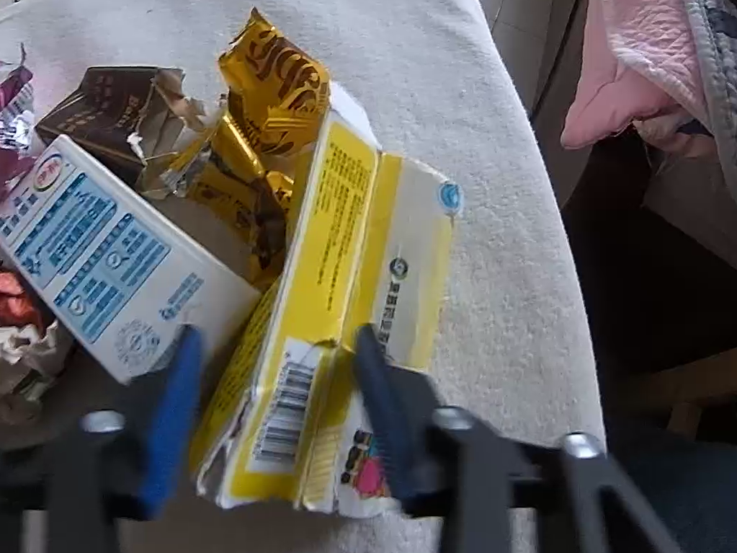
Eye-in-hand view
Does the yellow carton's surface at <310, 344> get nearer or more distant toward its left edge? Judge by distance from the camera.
nearer
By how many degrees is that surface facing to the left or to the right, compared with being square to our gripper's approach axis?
30° right
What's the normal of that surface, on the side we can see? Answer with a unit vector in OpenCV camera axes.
[0.64, -0.08, -0.77]
